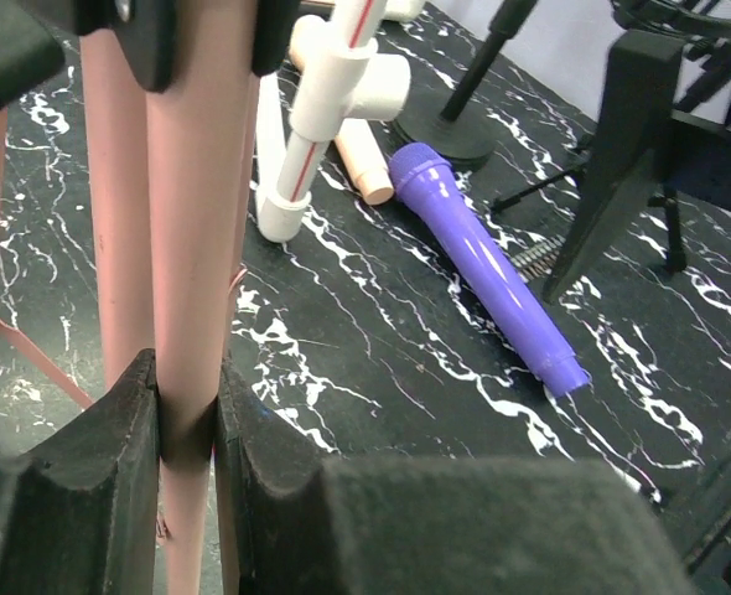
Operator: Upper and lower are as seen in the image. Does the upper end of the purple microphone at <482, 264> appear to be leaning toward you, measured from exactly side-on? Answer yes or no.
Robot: No
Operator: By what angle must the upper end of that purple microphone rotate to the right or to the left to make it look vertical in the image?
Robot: Turn it to the right by 36 degrees
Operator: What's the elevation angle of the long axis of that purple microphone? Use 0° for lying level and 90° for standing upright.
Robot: 4 degrees
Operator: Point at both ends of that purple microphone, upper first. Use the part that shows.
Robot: <399, 149> and <573, 391>
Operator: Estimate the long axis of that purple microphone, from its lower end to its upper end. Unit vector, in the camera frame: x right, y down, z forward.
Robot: (-0.48, -0.83, 0.28)
